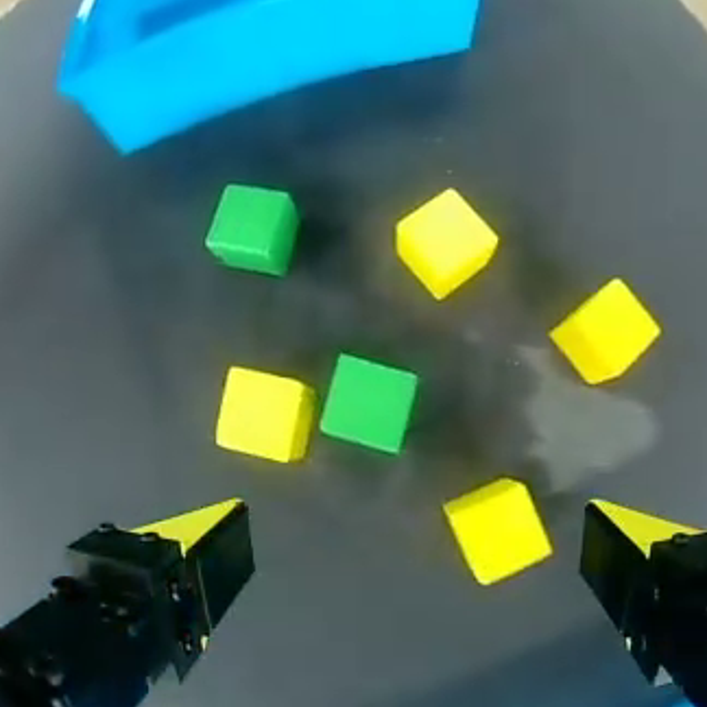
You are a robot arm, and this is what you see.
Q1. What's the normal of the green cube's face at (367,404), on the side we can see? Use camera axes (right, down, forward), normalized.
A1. x=-0.10, y=-0.15, z=-0.98

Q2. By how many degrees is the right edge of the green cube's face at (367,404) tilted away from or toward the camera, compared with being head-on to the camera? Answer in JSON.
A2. {"direction": "toward", "degrees": 4}

